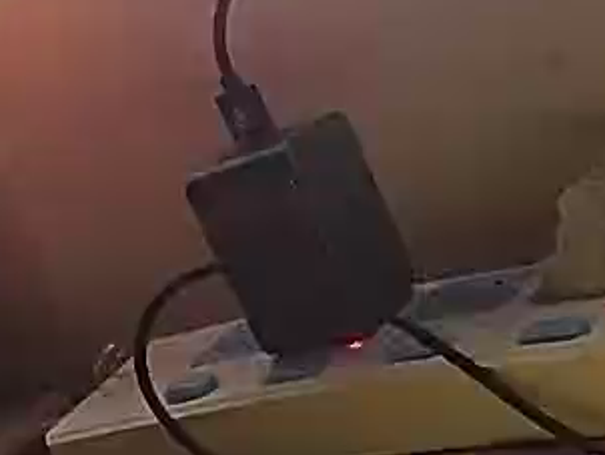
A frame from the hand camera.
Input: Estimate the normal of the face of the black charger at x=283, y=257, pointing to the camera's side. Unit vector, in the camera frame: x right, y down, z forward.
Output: [-0.33, 0.36, -0.87]
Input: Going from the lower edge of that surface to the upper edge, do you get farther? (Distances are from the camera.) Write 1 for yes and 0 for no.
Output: 0
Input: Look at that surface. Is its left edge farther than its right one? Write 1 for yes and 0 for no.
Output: 1
